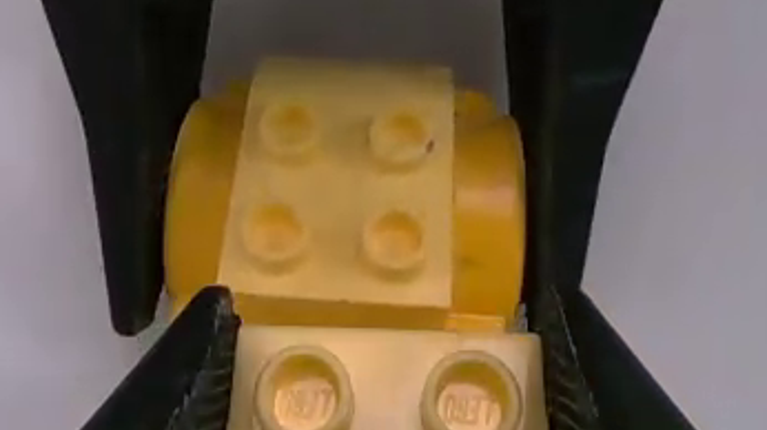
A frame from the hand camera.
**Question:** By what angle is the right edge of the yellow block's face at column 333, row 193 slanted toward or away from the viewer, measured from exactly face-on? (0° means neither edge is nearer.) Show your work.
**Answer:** Normal (right, down, forward): (0.07, -0.45, -0.89)
Result: 1 deg away

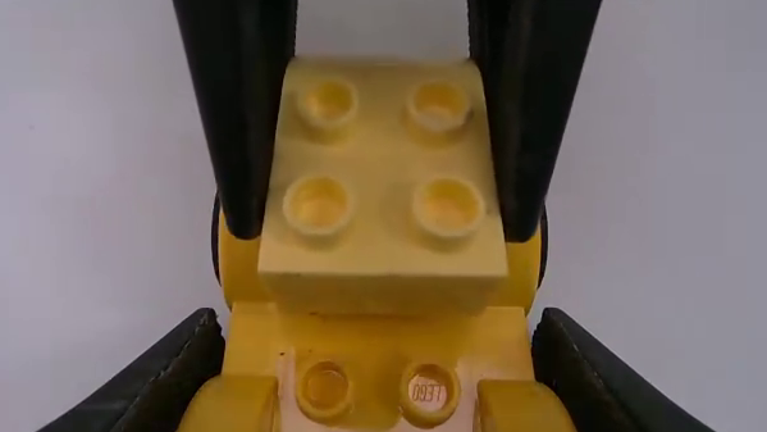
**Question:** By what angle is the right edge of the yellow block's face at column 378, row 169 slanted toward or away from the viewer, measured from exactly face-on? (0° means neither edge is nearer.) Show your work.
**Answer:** Normal (right, down, forward): (0.01, -0.33, -0.94)
Result: 0 deg

